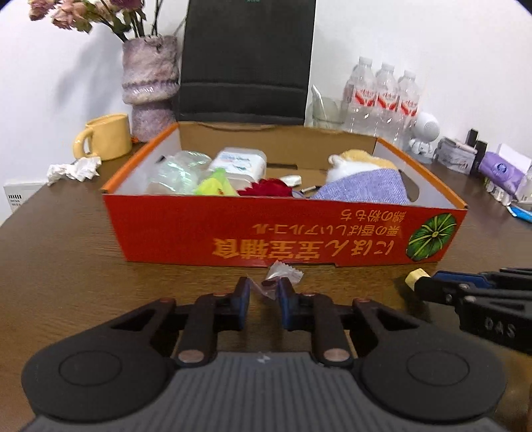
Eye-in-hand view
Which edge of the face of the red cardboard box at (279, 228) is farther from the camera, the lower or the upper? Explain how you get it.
Normal (right, down, forward): x=0.05, y=0.60, z=-0.80
Result: The lower edge
